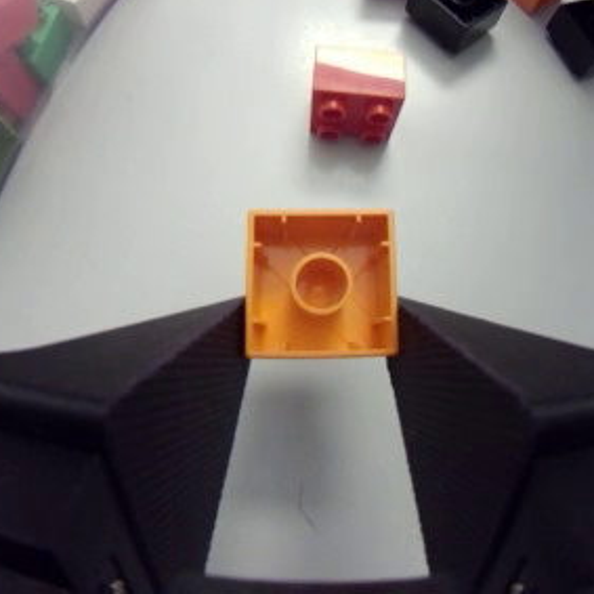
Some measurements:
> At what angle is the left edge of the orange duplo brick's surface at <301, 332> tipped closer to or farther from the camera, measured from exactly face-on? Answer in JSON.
{"direction": "farther", "degrees": 2}
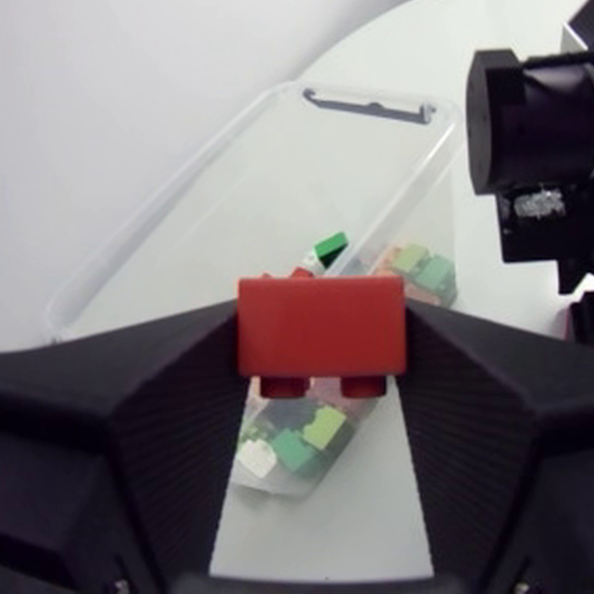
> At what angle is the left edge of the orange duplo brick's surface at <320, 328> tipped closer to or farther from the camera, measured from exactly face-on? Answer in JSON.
{"direction": "none", "degrees": 0}
